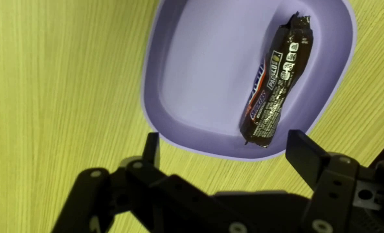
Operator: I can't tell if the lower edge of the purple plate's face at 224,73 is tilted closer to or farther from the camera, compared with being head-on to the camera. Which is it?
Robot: Farther from the camera.
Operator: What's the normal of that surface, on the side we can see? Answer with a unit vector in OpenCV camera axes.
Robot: (0.07, 0.46, -0.89)
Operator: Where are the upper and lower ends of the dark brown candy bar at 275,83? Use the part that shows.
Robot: 306,14 and 248,144
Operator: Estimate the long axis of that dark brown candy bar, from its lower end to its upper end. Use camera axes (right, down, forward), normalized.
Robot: (0.24, -0.85, -0.46)
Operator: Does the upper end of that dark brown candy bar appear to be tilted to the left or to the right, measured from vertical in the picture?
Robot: To the right.
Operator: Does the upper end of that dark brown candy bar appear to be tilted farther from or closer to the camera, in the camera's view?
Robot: Closer to the camera.
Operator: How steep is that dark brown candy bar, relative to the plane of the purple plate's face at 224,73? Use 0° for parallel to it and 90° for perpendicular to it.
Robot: 2 deg.
